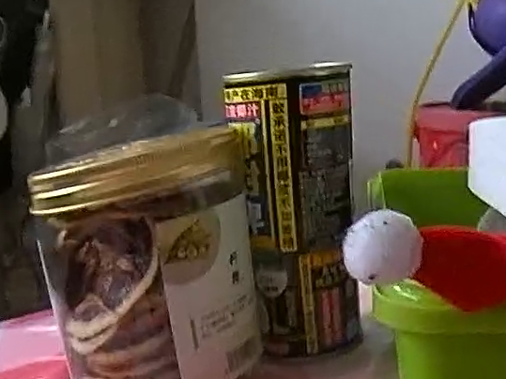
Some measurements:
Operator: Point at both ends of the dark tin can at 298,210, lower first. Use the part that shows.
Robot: 306,357 and 294,66
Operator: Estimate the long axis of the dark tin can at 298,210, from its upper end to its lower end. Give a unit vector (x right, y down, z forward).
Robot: [0.09, 0.98, 0.16]
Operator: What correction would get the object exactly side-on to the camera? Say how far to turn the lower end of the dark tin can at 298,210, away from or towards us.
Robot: turn it 12 degrees towards us
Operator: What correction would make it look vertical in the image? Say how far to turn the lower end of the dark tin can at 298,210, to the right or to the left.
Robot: turn it 2 degrees to the left
